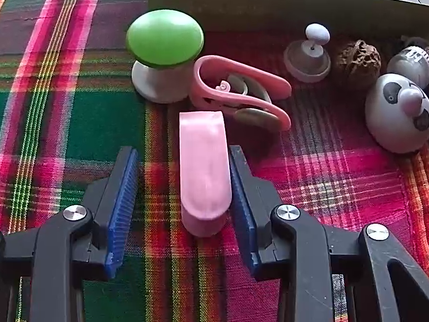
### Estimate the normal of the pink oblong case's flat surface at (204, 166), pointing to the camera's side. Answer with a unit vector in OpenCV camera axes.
(0.09, -0.34, -0.93)

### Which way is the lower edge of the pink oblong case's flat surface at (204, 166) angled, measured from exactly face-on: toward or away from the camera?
toward

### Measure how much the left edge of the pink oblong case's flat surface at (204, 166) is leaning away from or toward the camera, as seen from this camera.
4 degrees toward

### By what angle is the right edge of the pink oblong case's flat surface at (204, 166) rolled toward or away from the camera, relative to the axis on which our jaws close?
1 degree toward

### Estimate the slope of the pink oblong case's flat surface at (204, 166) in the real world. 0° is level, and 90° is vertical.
1 degree

